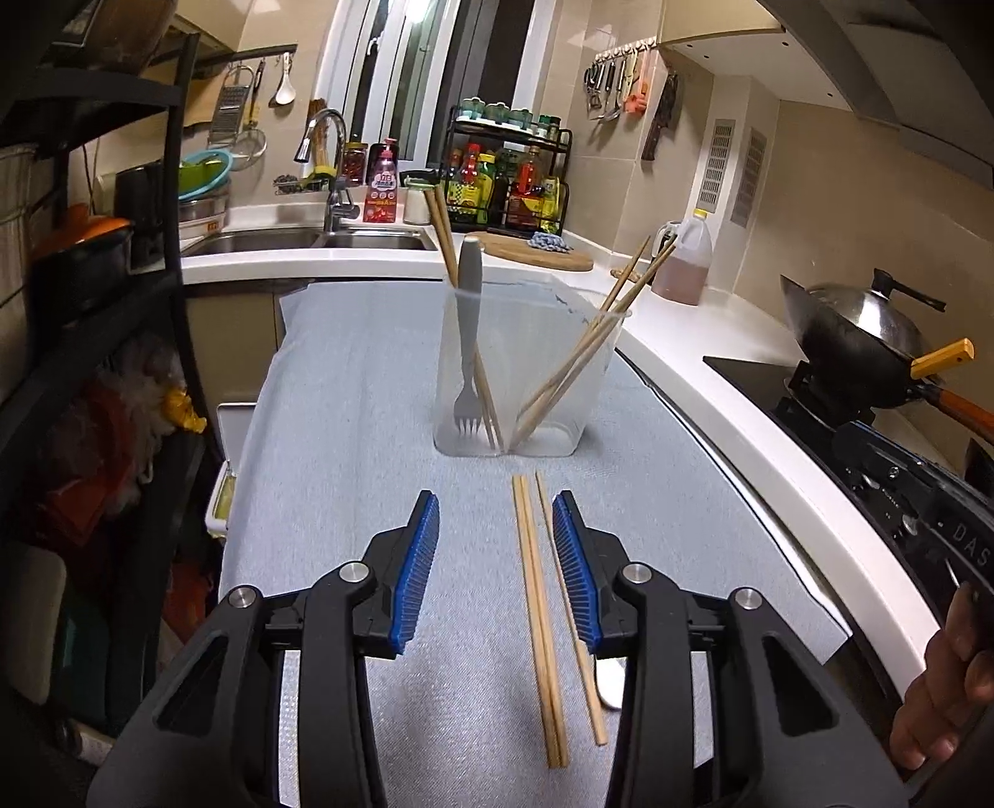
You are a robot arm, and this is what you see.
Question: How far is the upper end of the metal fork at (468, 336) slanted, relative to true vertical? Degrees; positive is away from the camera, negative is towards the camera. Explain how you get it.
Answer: Ends: upper (470, 237); lower (467, 435)
Axis, lower to upper (right, down, forward): [0.05, -0.77, -0.63]
Up: [0.17, -0.82, -0.55]
Result: -5

